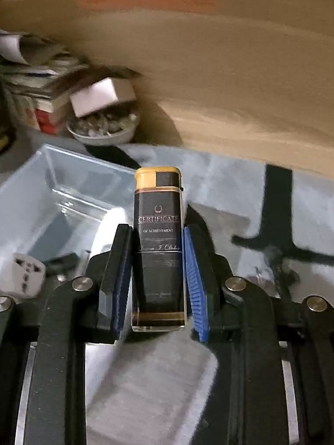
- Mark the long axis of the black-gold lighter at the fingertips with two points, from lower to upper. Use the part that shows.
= 159,331 and 158,166
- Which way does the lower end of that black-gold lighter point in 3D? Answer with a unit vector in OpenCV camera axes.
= (0.02, 0.97, -0.23)
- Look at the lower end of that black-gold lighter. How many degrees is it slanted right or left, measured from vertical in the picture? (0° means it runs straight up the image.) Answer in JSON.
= {"direction": "right", "degrees": 1}
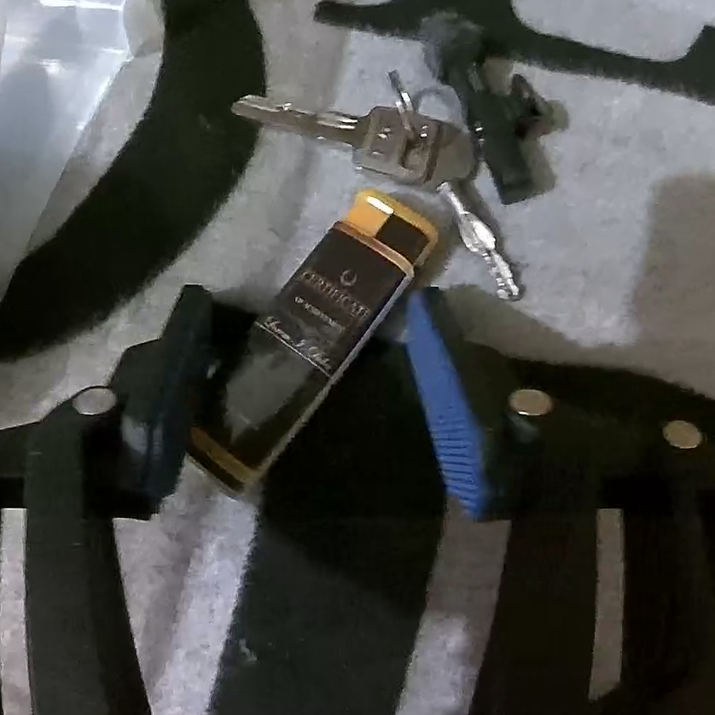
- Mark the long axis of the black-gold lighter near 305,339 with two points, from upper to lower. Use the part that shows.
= 397,200 and 207,473
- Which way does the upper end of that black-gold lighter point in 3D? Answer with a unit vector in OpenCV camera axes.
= (0.52, -0.83, 0.20)
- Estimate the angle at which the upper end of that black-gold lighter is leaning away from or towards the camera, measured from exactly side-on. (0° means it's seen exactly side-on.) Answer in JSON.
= {"direction": "away", "degrees": 11}
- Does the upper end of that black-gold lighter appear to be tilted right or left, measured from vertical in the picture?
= Right
